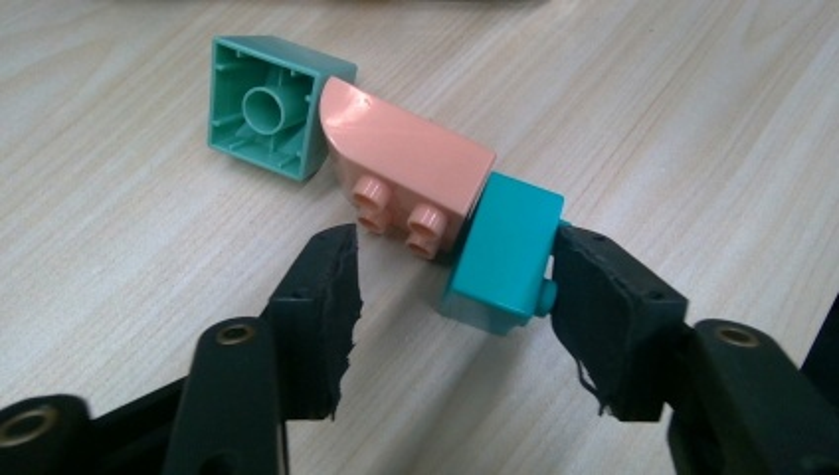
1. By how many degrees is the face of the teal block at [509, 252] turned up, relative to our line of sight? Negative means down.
17
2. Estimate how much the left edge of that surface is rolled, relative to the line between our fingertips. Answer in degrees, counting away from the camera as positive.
-7
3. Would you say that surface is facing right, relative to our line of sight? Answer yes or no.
Yes.
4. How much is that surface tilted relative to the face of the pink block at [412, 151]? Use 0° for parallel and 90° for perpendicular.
4 degrees.
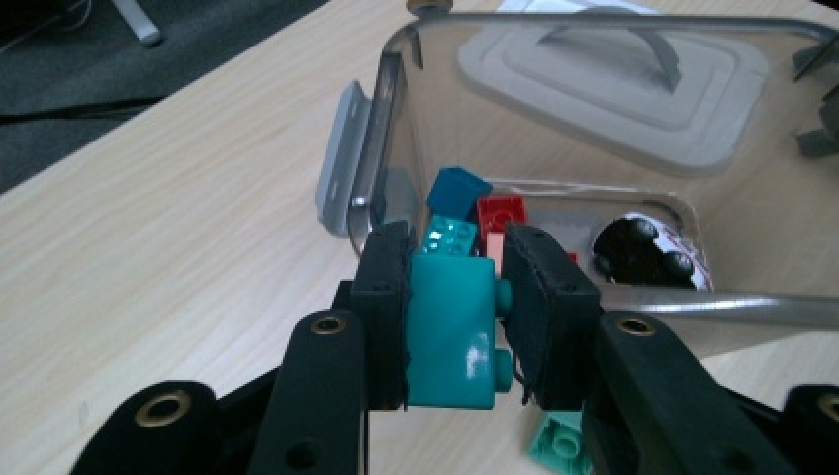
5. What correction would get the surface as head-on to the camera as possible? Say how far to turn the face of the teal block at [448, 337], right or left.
0 degrees.
